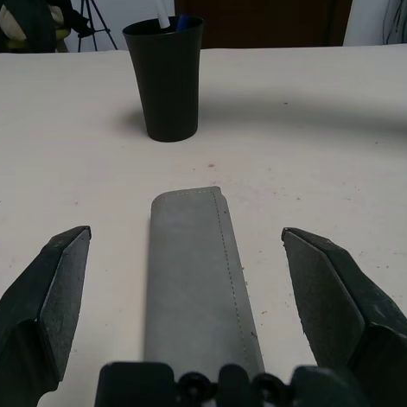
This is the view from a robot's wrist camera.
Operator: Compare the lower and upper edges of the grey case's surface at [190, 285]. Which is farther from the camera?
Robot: the upper edge
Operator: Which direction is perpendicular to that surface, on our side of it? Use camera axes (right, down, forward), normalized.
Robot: x=-0.04, y=-0.76, z=-0.65
